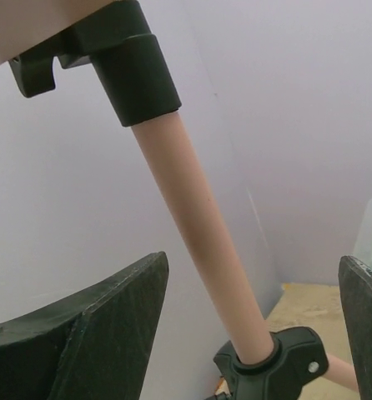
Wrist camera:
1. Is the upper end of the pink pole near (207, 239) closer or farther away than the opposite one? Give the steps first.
Ends: upper (155, 118); lower (260, 361)
Axis, lower to upper (right, down, forward): (-0.38, -0.89, -0.27)
Result: Closer
